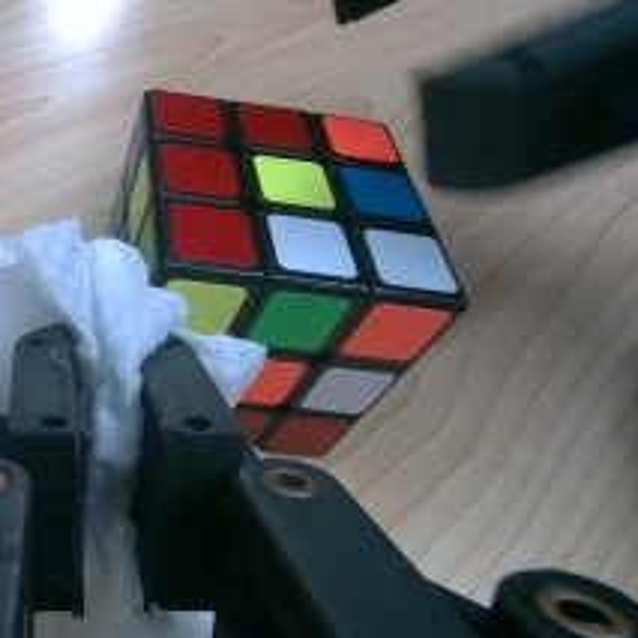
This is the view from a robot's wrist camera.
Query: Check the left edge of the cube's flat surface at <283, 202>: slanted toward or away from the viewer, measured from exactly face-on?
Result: toward
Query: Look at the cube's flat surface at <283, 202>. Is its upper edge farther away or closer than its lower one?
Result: farther away
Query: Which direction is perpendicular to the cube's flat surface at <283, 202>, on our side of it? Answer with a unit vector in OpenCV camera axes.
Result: x=0.41, y=-0.63, z=-0.66
